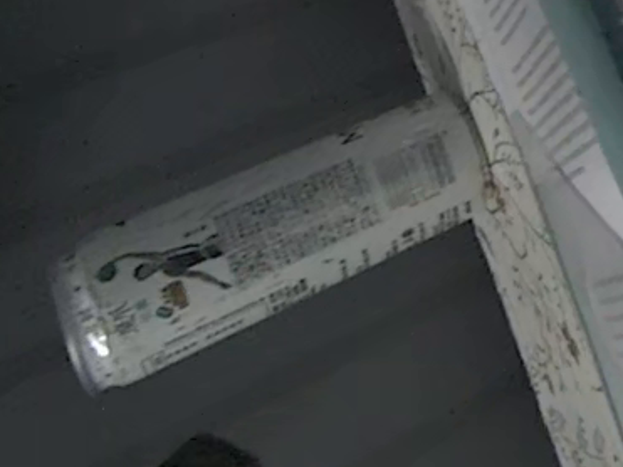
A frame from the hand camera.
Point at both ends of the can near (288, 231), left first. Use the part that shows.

(63, 340) and (476, 141)

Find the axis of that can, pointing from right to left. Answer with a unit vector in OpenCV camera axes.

[-0.91, 0.40, -0.07]

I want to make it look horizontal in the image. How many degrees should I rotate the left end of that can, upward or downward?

turn it upward by 26°

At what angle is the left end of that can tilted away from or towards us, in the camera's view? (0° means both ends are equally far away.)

towards us by 3°

